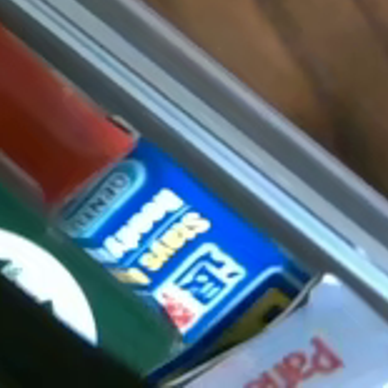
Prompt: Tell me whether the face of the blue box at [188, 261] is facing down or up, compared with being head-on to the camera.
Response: down

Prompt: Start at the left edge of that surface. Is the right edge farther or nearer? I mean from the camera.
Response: farther

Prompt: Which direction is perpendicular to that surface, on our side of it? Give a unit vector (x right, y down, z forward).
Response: x=0.47, y=0.48, z=-0.74

